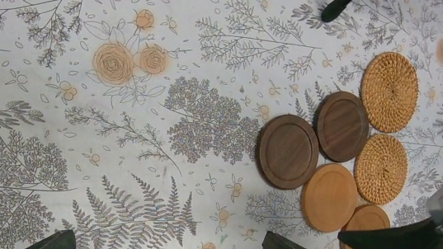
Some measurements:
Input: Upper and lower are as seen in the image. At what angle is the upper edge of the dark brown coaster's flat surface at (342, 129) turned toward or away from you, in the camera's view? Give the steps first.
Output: Normal (right, down, forward): (0.47, -0.11, -0.88)
Result: away from me by 5°
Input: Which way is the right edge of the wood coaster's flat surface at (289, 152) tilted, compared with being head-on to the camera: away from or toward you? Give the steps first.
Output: Normal (right, down, forward): (0.46, -0.12, -0.88)
Result: away from me
